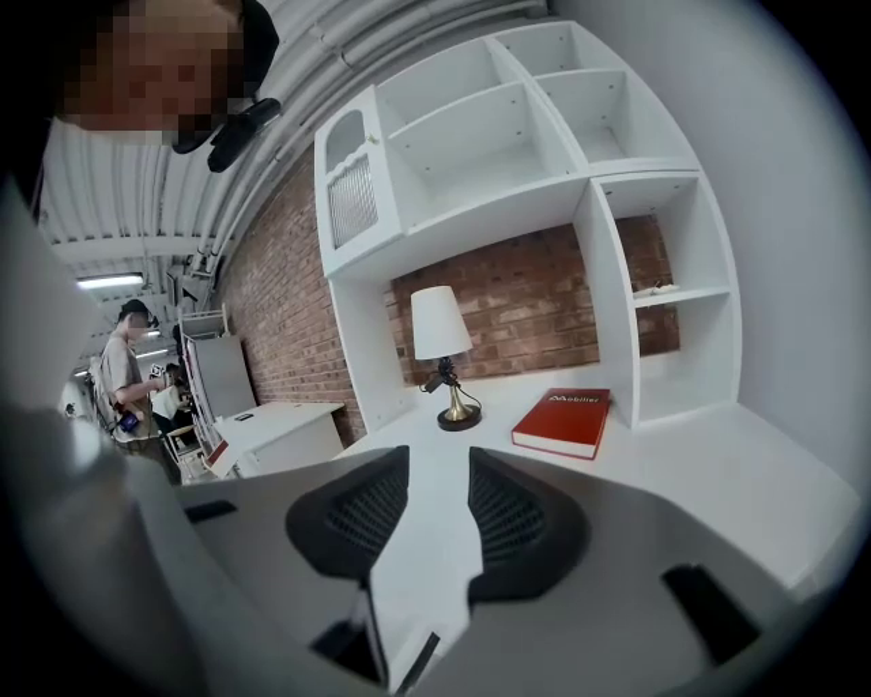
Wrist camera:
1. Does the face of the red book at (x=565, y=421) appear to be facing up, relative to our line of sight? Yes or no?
Yes
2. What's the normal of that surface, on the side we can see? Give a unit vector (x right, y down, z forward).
x=-0.23, y=-0.97, z=-0.11
